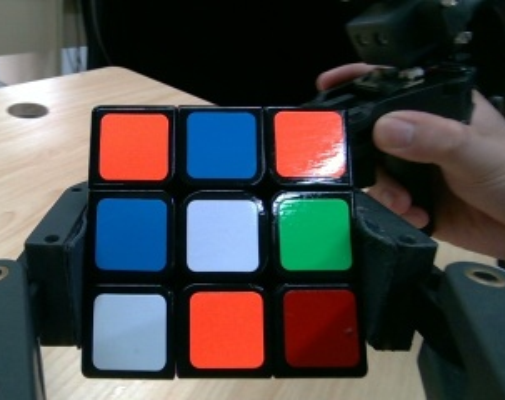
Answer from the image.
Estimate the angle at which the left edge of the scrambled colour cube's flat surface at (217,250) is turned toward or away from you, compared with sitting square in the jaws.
away from me by 2°
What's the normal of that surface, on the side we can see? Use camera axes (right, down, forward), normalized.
(0.18, -0.17, -0.97)
